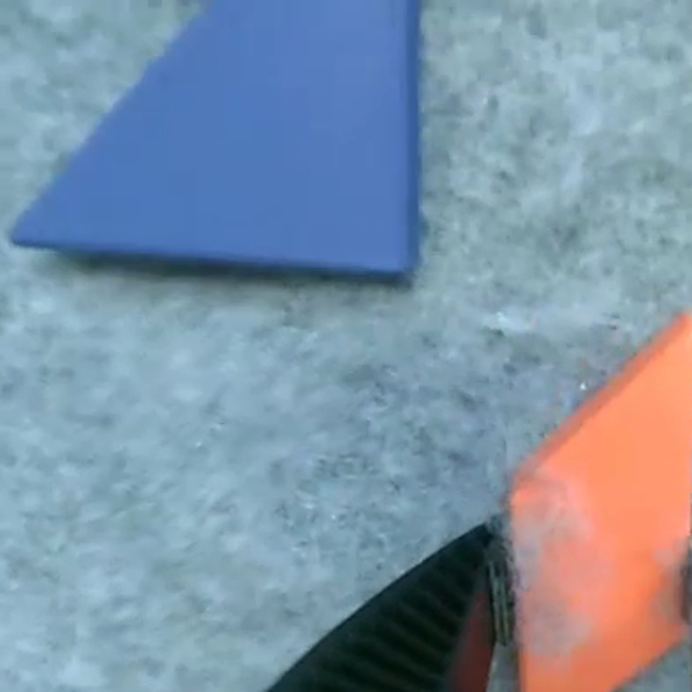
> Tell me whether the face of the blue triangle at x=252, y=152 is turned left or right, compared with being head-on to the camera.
Left.
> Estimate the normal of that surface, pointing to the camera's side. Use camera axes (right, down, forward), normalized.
x=-0.27, y=0.28, z=-0.92
